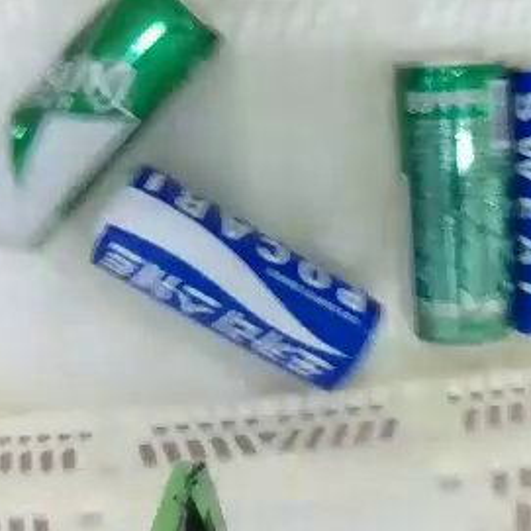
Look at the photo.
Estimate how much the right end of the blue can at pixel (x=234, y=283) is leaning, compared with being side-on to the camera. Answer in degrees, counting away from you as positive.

7

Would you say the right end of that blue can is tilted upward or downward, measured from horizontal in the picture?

downward

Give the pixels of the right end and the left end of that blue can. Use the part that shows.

(x=362, y=357) and (x=108, y=208)

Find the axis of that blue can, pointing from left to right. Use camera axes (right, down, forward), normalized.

x=0.85, y=0.50, z=0.15

